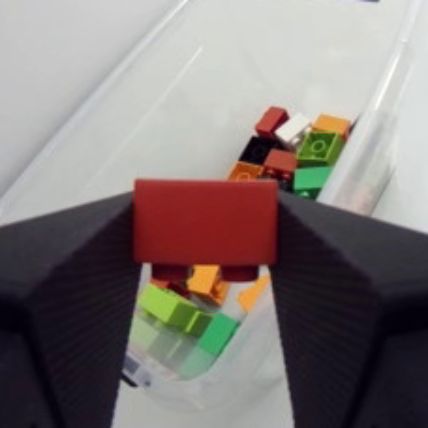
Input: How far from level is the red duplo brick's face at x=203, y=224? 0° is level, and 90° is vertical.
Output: 40°
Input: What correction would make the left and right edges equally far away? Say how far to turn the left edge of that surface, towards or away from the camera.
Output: Turn it 1° away from the camera
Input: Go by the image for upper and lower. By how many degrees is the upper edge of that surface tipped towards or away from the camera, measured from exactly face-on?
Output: 6° towards
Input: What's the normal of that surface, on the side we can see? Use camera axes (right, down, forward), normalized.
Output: [0.03, 0.08, -1.00]
